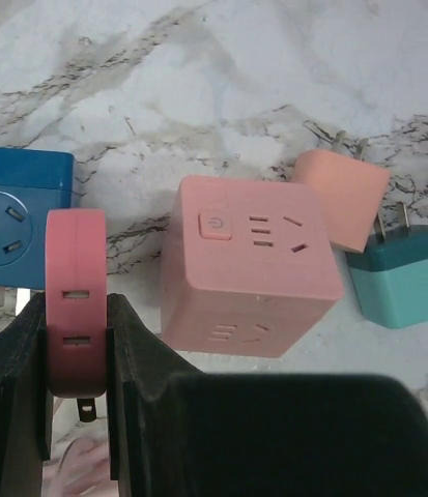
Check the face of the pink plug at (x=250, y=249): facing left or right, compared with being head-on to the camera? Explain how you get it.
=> Normal (right, down, forward): [0.24, -0.56, -0.79]
Result: right
